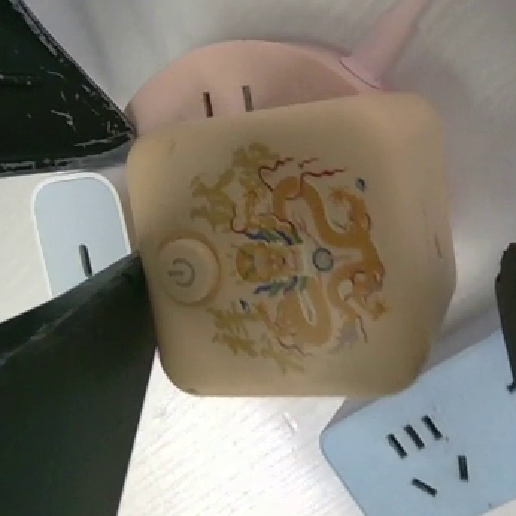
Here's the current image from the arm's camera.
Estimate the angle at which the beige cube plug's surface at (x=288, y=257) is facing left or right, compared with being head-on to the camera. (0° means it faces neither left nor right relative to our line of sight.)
17° left.
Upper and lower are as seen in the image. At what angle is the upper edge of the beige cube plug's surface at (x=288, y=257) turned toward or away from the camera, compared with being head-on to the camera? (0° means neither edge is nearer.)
13° toward the camera.
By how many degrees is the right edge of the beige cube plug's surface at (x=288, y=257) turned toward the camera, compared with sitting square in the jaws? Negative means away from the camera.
13
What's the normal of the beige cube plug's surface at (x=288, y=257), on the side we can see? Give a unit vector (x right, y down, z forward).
x=-0.33, y=0.21, z=-0.92
